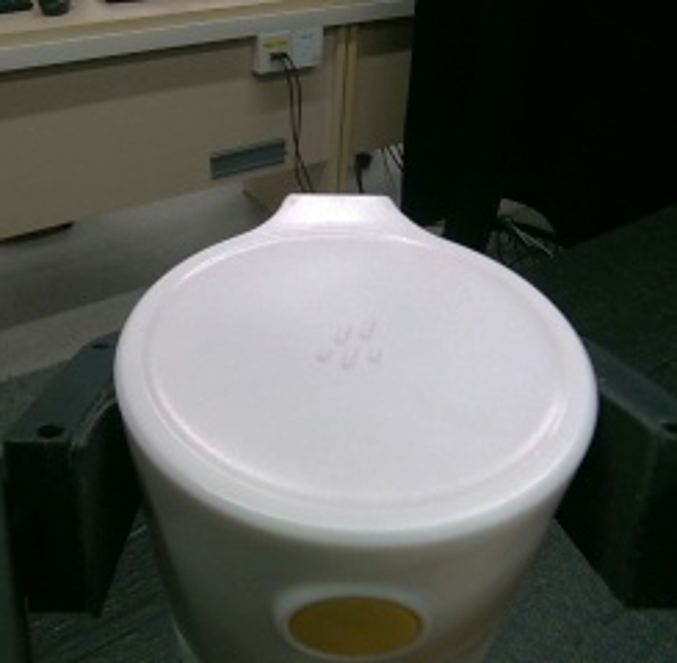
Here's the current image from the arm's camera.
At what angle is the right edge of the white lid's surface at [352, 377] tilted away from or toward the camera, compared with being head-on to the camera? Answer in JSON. {"direction": "away", "degrees": 10}
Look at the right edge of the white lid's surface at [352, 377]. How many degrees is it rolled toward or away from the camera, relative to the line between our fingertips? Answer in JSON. {"direction": "away", "degrees": 2}
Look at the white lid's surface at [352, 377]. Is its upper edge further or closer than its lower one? Further
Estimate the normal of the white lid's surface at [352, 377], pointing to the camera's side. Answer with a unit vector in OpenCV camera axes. x=0.11, y=-0.71, z=-0.69
